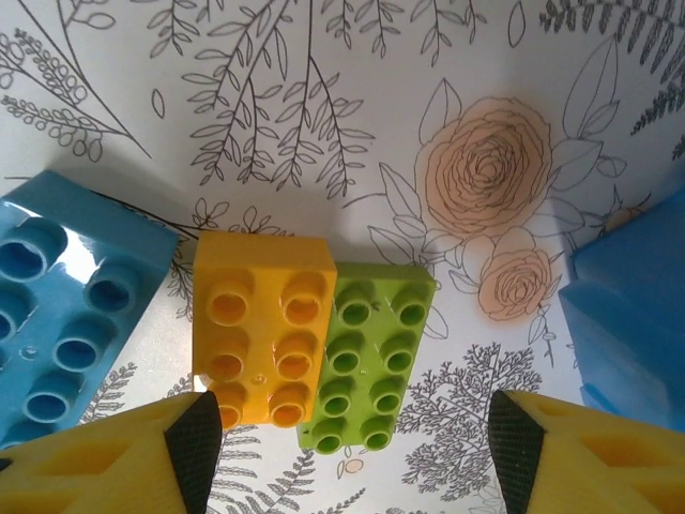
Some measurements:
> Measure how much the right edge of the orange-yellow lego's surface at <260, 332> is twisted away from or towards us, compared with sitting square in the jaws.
12 deg away from us
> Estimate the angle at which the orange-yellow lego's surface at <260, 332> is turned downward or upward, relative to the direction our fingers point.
1 deg downward
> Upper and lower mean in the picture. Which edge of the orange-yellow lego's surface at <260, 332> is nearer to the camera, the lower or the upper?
the upper edge
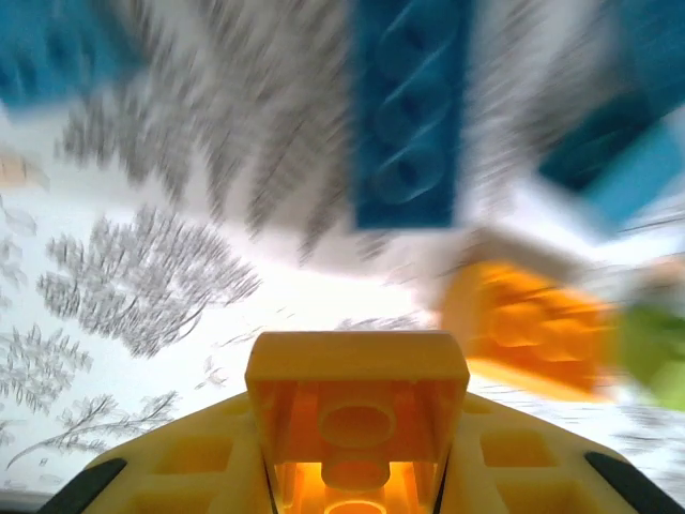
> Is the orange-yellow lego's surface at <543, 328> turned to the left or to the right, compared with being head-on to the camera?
to the right
